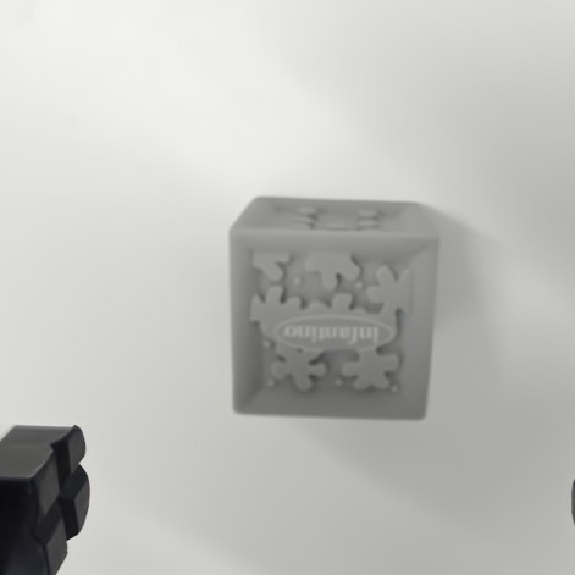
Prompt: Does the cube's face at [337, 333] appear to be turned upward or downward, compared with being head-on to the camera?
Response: Down.

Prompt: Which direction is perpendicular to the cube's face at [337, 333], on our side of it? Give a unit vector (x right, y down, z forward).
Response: (-0.07, 0.29, -0.95)

